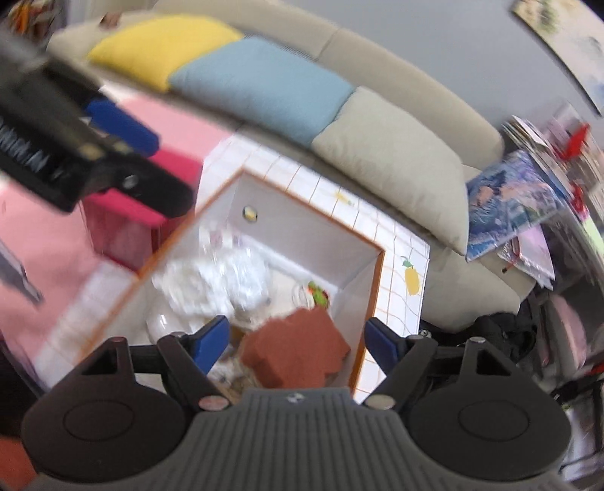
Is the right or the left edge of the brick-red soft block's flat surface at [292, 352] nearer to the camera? Left.
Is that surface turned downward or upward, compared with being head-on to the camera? Up.
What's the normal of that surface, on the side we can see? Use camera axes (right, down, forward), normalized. [0.56, -0.65, -0.51]
